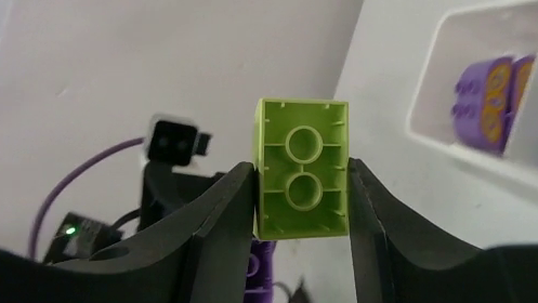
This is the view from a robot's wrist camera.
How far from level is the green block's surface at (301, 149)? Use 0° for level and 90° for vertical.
88 deg

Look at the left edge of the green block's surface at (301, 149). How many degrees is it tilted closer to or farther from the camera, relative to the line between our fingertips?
16 deg closer

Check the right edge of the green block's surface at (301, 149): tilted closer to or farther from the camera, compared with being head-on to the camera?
farther

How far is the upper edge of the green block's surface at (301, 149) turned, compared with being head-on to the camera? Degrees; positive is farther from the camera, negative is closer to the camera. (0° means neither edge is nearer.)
6

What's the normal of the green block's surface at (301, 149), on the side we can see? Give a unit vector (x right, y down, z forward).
(0.16, -0.10, -0.98)

